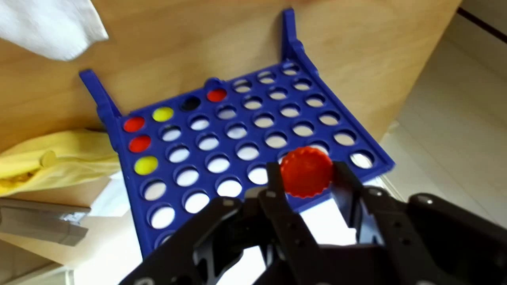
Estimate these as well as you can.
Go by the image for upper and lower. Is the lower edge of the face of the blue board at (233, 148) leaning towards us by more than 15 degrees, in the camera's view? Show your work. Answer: Normal (right, down, forward): x=-0.07, y=-0.58, z=-0.81
Result: yep
